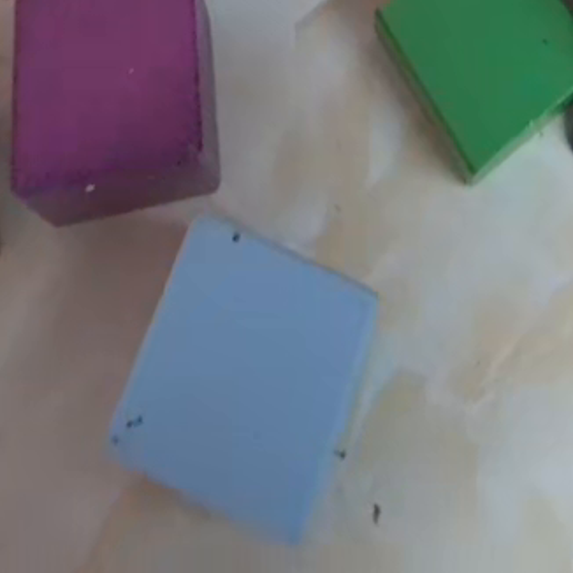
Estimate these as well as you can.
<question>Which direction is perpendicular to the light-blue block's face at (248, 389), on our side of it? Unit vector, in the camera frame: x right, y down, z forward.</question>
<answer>x=-0.08, y=-0.08, z=-0.99</answer>
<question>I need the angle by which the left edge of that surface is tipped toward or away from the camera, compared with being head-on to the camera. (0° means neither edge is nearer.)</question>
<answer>away by 6°</answer>
